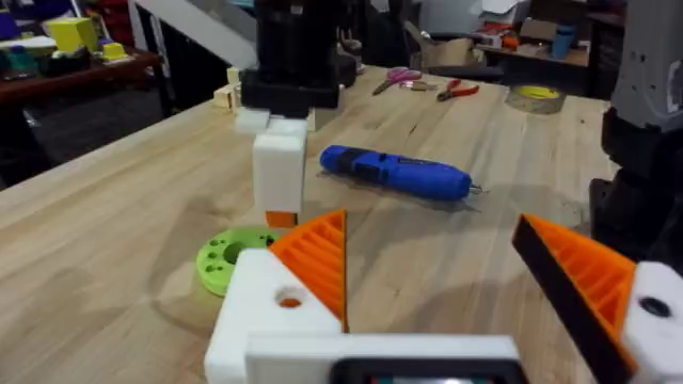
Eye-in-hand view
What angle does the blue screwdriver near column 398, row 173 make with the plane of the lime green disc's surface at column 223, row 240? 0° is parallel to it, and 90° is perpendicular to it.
2°
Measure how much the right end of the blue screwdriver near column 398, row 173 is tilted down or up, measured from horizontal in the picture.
down by 14°
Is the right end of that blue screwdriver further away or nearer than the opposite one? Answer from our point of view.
nearer
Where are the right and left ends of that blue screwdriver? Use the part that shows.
column 481, row 194 and column 321, row 154
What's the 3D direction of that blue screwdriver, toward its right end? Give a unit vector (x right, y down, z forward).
[0.88, 0.25, -0.41]
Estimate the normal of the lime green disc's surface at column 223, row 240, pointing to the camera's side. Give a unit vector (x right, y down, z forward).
[0.03, -0.84, -0.55]
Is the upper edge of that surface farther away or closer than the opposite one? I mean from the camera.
farther away
